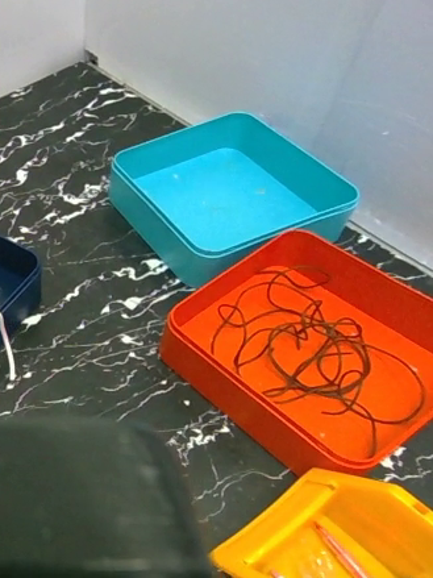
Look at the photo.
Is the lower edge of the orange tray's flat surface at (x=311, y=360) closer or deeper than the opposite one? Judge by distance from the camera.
closer
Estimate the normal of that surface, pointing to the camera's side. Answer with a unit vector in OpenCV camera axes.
(0.22, -0.61, -0.76)
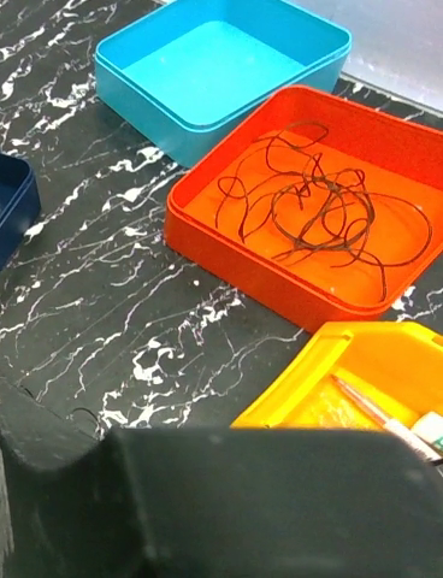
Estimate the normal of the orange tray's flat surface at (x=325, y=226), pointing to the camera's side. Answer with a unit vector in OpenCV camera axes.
(0.15, -0.50, -0.85)
